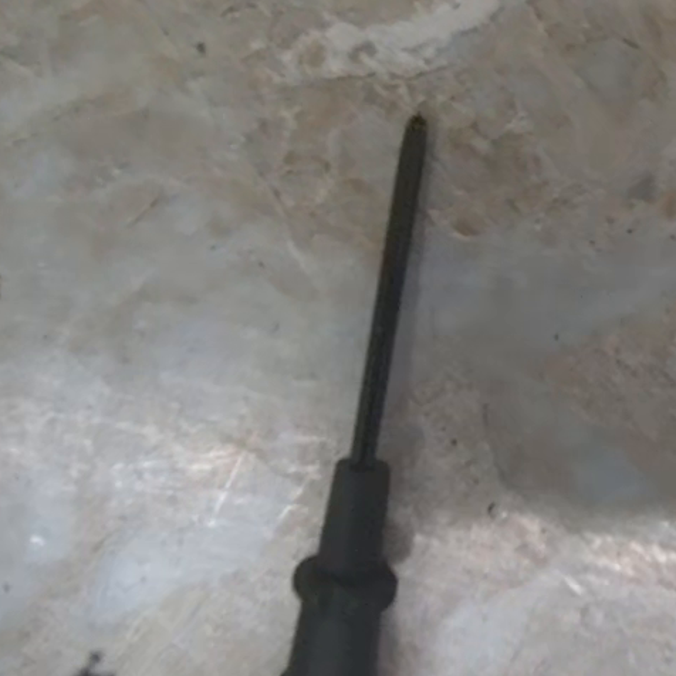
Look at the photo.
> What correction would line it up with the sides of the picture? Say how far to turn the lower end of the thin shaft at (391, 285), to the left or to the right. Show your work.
Ends: lower (360, 462); upper (419, 115)
Result: Turn it to the right by 10 deg
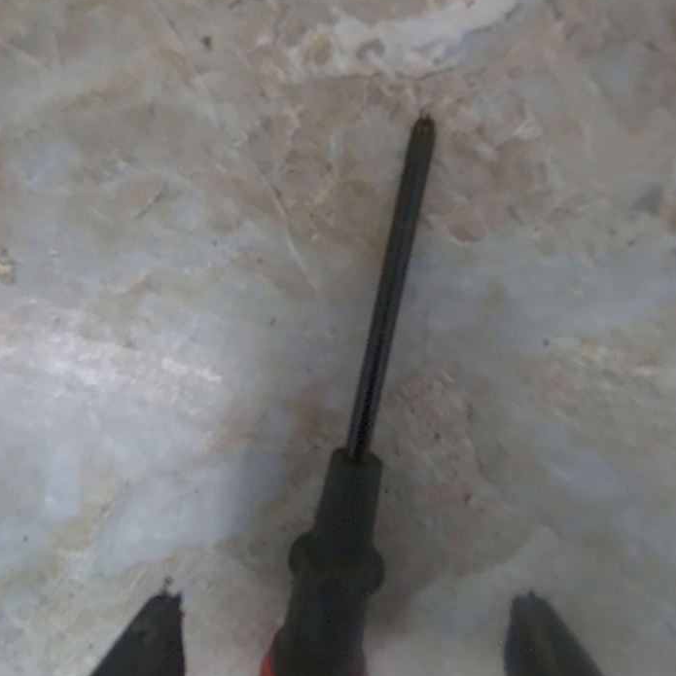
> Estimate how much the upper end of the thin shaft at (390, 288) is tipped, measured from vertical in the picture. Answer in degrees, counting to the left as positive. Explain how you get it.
Ends: upper (427, 116); lower (353, 462)
Result: -12
